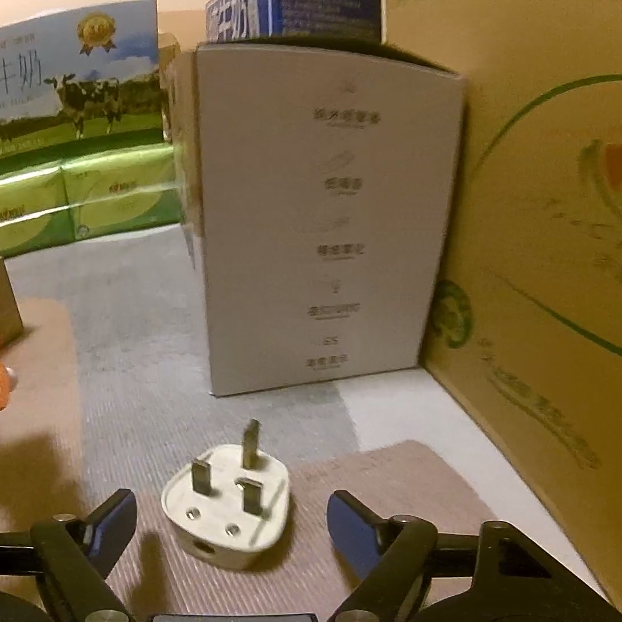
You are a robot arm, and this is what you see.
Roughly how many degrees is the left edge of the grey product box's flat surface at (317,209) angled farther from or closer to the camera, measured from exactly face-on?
Closer by 22 deg.

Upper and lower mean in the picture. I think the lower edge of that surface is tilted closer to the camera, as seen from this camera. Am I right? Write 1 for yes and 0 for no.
0

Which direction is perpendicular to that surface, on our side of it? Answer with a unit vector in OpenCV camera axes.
[0.33, 0.47, -0.82]

